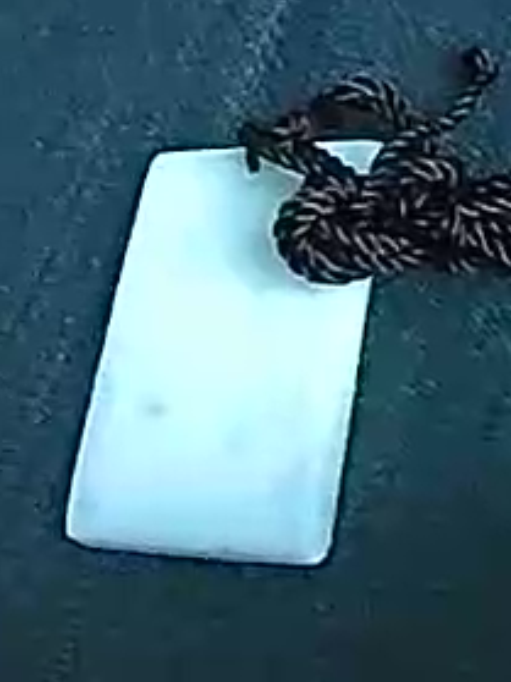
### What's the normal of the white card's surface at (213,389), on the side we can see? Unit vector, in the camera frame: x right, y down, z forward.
[-0.44, -0.42, -0.79]

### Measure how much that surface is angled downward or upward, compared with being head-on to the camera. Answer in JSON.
{"direction": "up", "degrees": 26}

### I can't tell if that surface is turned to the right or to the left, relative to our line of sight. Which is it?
Left.

